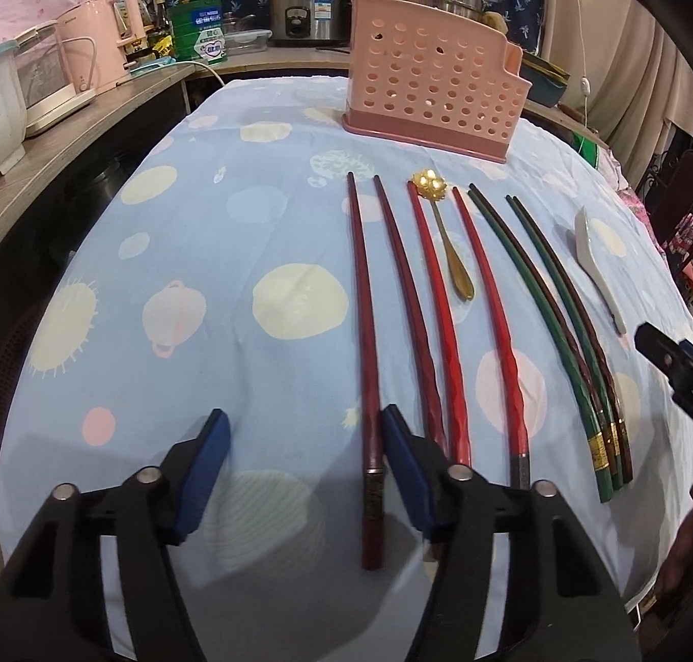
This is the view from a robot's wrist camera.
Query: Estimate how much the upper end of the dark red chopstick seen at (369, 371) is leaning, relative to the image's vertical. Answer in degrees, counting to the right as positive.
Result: -3
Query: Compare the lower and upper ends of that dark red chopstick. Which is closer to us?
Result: Lower.
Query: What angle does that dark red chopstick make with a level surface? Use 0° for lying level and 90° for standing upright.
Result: 0 deg.
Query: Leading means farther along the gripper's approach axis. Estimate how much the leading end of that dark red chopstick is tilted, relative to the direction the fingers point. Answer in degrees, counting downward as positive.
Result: -44
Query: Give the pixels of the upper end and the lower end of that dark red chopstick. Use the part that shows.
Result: (349, 172) and (370, 570)
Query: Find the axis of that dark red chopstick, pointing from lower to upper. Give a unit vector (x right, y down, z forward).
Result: (-0.03, -0.86, 0.51)
